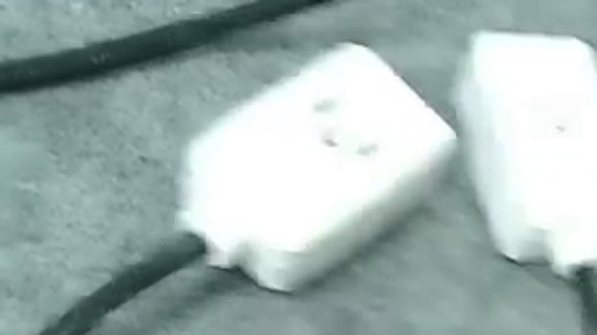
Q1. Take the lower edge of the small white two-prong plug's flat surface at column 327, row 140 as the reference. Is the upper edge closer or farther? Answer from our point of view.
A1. Farther

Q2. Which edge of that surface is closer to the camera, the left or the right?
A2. Left

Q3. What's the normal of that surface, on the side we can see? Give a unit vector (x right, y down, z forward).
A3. [0.20, -0.57, -0.80]

